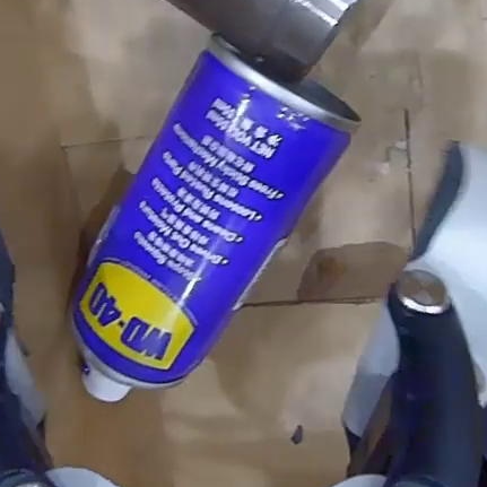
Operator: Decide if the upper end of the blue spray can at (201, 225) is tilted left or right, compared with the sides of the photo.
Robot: Right.
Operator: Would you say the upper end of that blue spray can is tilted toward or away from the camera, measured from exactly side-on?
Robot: Toward.
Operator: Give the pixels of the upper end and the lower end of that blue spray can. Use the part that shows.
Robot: (292, 68) and (99, 398)
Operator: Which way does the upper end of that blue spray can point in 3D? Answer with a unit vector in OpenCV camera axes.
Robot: [0.48, -0.76, -0.43]
